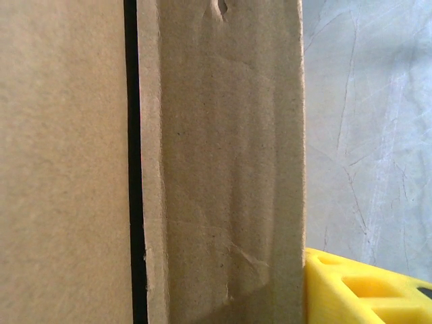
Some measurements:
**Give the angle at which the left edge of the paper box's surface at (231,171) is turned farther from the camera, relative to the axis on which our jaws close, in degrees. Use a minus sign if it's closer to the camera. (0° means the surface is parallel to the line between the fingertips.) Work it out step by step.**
Normal (right, down, forward): (-0.05, 0.03, -1.00)
Line between the fingertips: (1.00, -0.01, 0.01)
Result: 3

